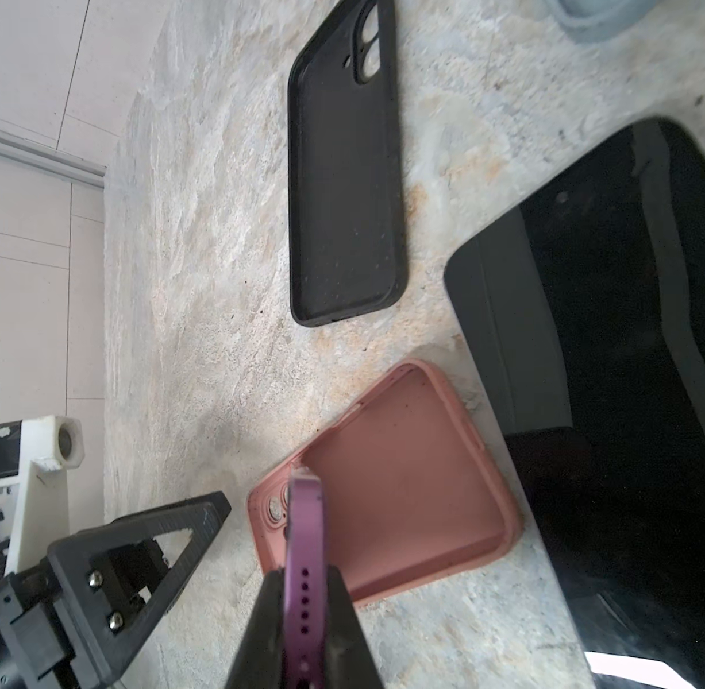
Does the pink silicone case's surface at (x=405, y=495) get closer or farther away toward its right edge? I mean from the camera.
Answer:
closer
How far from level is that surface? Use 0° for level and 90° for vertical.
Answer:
1 deg
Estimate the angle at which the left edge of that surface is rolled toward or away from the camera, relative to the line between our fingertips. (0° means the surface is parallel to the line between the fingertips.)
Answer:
away from the camera by 52 deg
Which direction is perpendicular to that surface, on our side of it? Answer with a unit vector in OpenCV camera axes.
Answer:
x=-0.68, y=-0.10, z=-0.73
